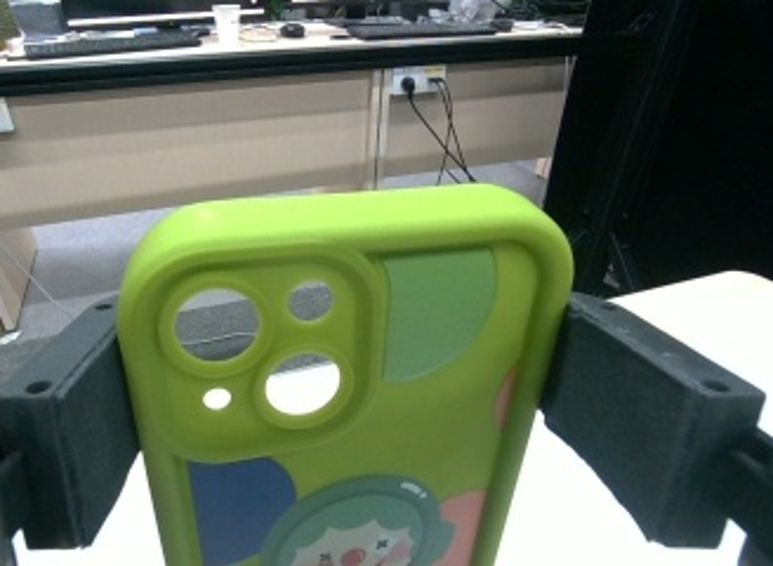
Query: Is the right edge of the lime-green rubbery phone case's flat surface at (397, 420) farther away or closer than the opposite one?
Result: farther away
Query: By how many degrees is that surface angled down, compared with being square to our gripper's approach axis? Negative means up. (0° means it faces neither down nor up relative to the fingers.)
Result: 6
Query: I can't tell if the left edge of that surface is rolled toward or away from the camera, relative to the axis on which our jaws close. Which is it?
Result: toward
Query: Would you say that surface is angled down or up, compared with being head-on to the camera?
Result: down
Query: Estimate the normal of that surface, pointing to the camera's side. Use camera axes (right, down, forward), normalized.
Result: x=0.30, y=0.39, z=-0.87
